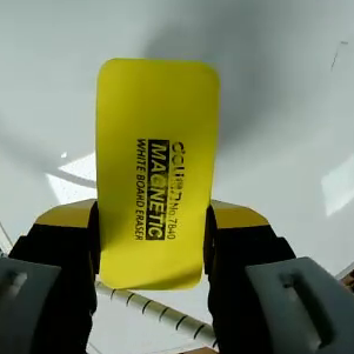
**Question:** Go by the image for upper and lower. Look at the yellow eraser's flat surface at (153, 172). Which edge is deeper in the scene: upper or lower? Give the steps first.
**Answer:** Normal (right, down, forward): [0.12, 0.27, -0.95]
Result: the lower edge

